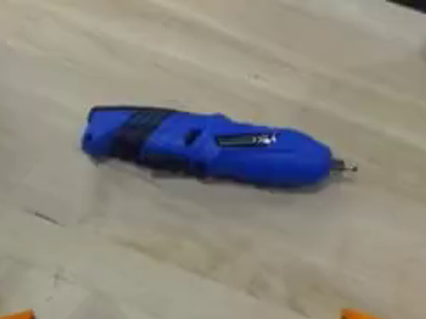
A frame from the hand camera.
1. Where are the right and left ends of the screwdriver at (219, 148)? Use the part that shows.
(356, 171) and (84, 126)
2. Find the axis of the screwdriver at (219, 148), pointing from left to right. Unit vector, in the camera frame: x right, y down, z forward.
[0.99, 0.17, 0.00]
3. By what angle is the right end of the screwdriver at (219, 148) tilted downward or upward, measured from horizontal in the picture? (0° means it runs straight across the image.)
9° down.
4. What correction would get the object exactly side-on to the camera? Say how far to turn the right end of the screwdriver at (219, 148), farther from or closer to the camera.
0°.
